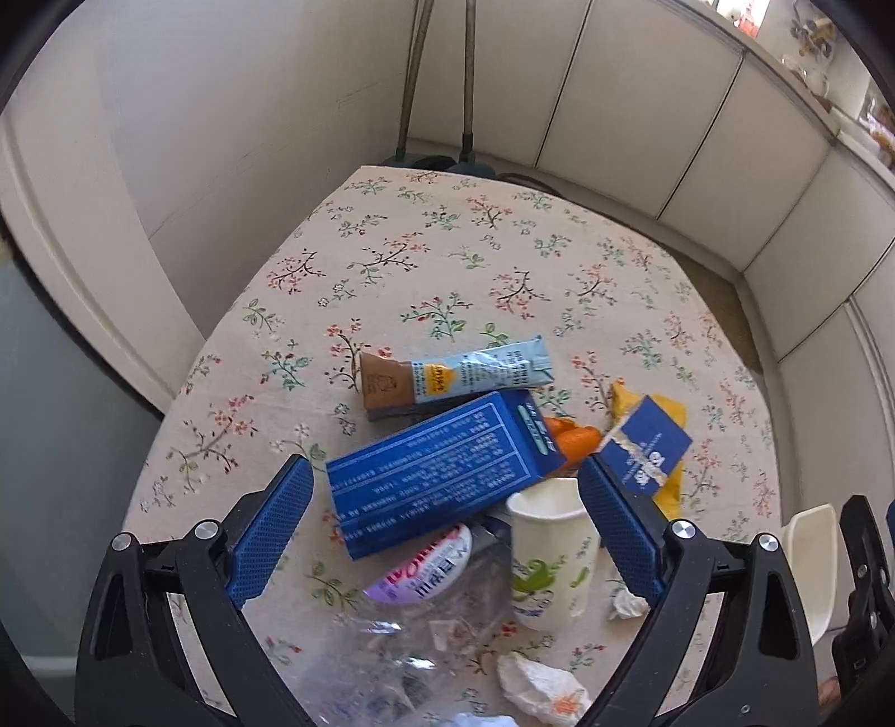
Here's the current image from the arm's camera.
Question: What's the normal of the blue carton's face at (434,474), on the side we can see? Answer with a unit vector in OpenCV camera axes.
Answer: (0.03, -0.46, -0.89)

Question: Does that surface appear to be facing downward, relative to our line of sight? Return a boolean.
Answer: false

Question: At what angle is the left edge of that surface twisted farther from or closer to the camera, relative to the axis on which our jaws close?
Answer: 1 deg closer

